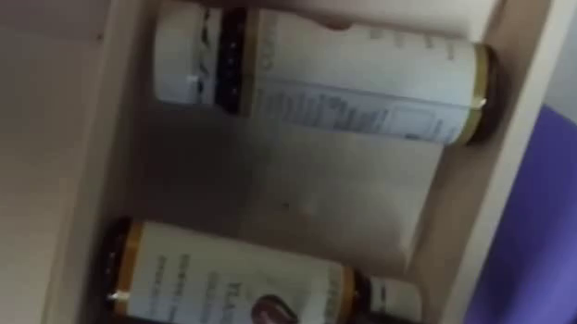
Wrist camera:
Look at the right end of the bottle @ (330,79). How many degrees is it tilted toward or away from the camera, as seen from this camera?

7° away from the camera.

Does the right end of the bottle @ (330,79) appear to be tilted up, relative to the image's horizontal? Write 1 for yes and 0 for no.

0

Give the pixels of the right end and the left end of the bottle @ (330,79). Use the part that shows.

(504,103) and (154,54)

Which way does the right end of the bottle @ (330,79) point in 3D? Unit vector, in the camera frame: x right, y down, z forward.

x=0.99, y=0.11, z=0.08

